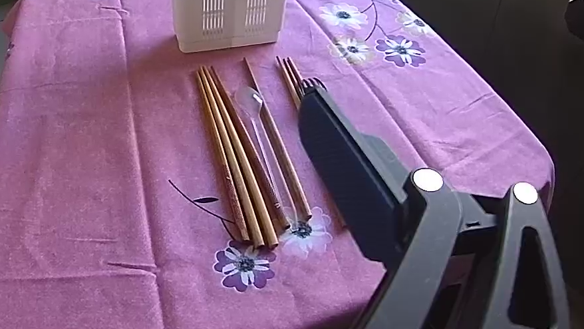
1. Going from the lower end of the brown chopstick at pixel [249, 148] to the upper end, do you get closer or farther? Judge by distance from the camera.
Farther.
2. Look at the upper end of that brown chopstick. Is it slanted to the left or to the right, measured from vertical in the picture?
Left.
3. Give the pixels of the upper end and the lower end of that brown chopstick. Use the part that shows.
[211, 66] and [284, 231]
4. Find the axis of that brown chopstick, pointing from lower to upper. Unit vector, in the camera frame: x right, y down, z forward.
x=-0.41, y=-0.77, z=0.50
